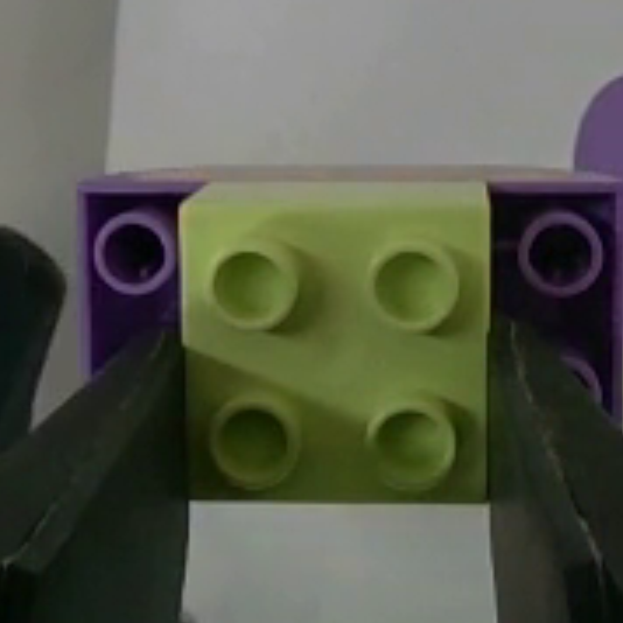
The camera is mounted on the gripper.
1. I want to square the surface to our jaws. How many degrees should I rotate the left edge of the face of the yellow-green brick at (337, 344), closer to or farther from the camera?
0°.
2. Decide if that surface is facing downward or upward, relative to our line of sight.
Down.
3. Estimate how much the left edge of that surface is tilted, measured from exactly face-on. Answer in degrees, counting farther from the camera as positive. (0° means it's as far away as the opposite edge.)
2
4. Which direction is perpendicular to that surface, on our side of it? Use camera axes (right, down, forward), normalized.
[-0.06, 0.25, -0.97]
